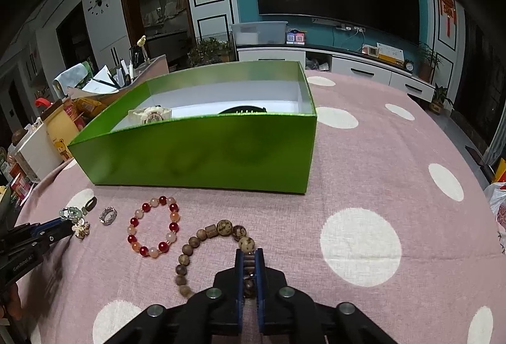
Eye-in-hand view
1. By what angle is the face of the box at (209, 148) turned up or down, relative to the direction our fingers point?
39° down
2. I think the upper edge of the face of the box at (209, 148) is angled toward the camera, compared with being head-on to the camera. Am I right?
yes
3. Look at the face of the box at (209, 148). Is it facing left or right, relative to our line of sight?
left
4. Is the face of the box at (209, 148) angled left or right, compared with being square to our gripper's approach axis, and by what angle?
11° left
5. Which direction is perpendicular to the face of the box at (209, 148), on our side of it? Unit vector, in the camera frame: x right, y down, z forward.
(-0.15, 0.69, -0.71)
